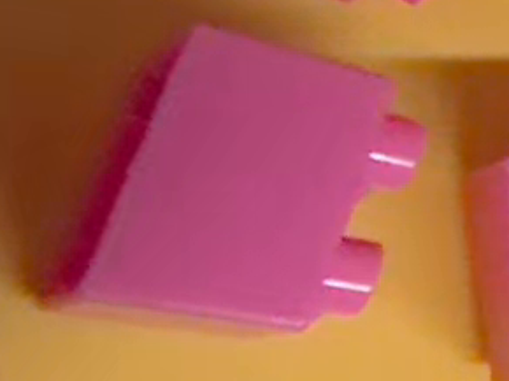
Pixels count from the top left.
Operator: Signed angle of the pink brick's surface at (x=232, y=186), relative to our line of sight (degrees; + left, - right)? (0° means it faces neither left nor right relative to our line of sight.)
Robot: -9
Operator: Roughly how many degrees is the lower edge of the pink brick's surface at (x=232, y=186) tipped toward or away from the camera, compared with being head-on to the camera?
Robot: Toward the camera by 6°.
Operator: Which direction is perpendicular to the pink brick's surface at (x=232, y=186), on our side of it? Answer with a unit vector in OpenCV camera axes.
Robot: [0.17, -0.10, -0.98]
